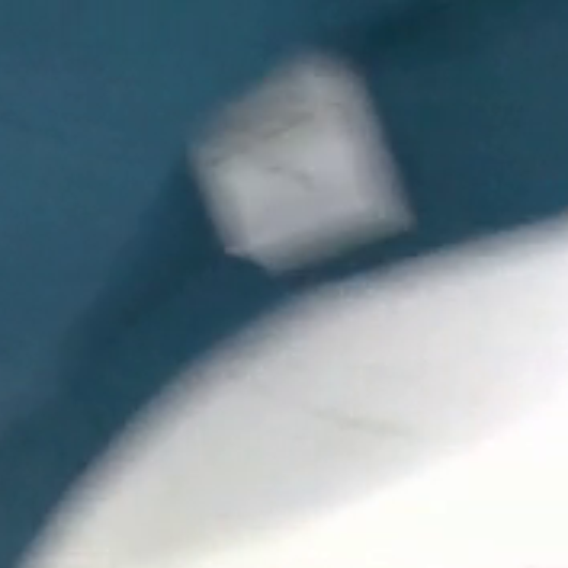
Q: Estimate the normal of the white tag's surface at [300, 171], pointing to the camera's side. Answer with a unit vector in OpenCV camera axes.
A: (0.40, 0.49, -0.78)
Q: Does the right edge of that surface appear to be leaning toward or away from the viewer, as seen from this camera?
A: Away from the viewer.
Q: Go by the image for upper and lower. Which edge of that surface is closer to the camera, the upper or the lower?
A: The upper edge.
